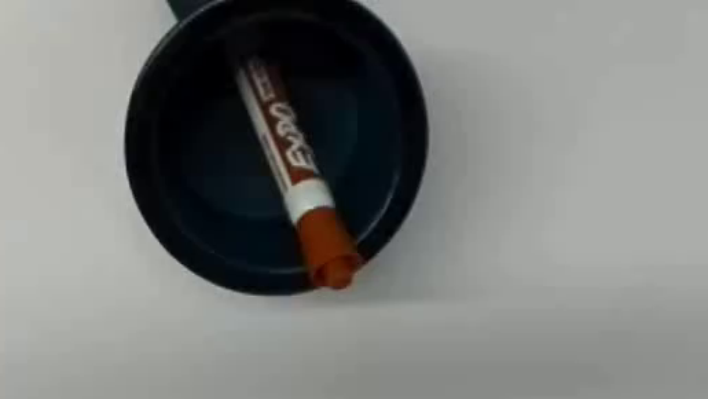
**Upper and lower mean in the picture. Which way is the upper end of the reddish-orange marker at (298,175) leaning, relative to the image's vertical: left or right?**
Left.

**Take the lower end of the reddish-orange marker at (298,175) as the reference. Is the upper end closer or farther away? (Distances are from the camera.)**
Farther away.

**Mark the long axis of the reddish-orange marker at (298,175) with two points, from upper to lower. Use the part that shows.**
(248,56) and (345,287)

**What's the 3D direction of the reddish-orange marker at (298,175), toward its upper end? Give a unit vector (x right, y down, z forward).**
x=-0.35, y=-0.76, z=0.55

